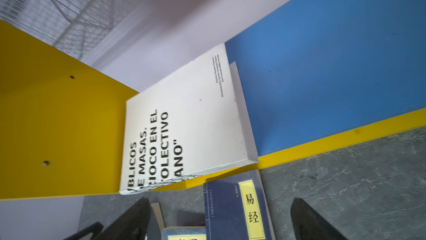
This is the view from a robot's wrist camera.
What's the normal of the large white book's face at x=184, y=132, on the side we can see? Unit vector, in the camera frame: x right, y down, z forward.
[-0.52, -0.28, -0.81]
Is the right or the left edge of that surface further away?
left
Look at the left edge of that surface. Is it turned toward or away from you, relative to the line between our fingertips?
away
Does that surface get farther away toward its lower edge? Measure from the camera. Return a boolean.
false
